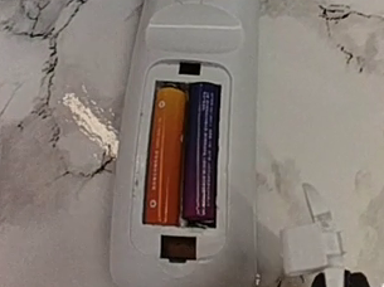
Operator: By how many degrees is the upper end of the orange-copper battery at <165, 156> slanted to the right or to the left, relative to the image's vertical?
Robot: Right by 7°
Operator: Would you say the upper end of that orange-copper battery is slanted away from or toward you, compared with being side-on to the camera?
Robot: Away
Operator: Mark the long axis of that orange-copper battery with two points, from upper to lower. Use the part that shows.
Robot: <175, 87> and <158, 225>
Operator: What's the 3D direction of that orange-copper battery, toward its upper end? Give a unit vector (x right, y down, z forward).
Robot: x=0.12, y=-0.95, z=0.28
